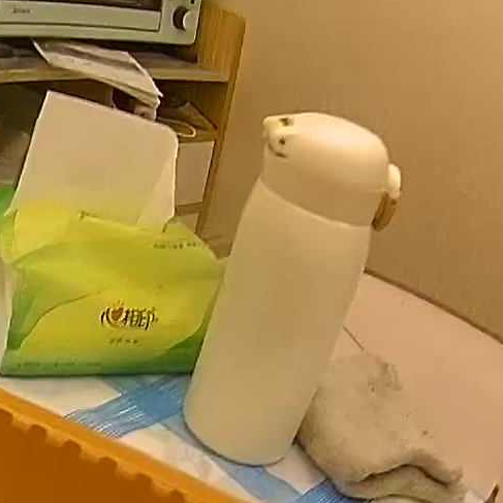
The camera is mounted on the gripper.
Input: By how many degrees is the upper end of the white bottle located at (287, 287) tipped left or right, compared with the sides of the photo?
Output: 19 degrees right
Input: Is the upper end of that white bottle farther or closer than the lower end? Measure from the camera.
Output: closer
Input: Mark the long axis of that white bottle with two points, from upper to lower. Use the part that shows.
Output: (339, 117) and (223, 455)
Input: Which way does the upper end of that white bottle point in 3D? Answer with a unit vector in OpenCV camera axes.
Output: x=0.31, y=-0.89, z=-0.33
